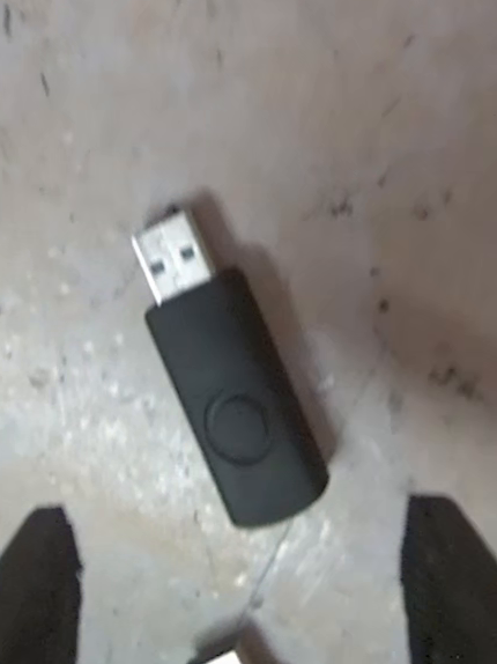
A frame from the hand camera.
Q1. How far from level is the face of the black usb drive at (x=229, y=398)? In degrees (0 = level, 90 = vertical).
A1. 4 degrees

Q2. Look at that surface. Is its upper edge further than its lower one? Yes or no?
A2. no

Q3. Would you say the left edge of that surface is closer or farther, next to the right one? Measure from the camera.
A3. farther

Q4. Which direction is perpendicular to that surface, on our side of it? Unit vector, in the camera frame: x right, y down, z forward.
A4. x=-0.15, y=0.24, z=-0.96

